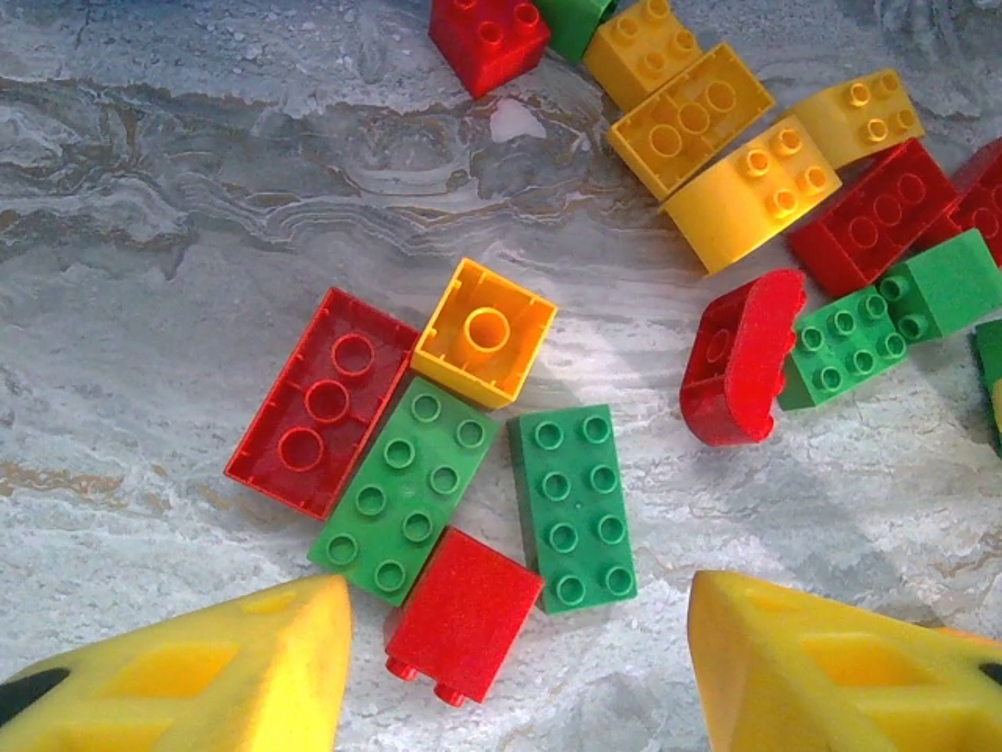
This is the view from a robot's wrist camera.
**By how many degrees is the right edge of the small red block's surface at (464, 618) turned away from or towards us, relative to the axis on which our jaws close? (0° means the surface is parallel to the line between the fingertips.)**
Away by 12 degrees

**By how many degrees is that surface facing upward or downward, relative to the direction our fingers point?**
Up by 34 degrees

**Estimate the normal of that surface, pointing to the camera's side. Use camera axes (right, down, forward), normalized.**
x=0.17, y=-0.15, z=-0.97

